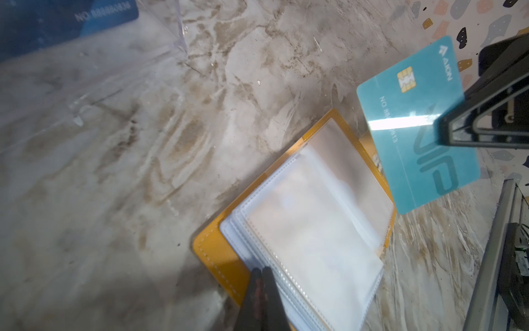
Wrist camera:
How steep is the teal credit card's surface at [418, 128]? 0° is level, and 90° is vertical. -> 44 degrees
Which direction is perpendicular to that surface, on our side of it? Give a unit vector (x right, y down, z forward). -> [-0.02, 0.20, -0.98]
